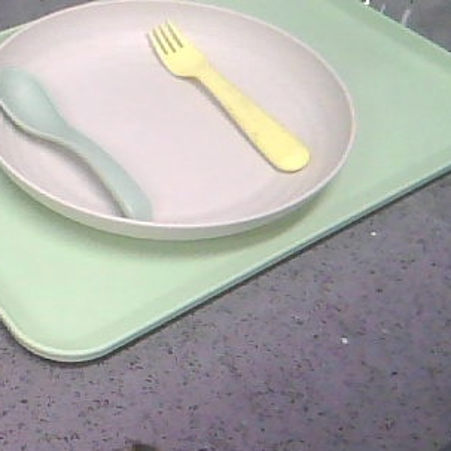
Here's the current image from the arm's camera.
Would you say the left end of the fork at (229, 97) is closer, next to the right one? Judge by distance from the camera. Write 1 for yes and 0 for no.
0

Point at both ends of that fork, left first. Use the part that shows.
(154, 27) and (303, 166)

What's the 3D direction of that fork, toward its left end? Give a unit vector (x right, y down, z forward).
[-0.55, -0.62, 0.56]

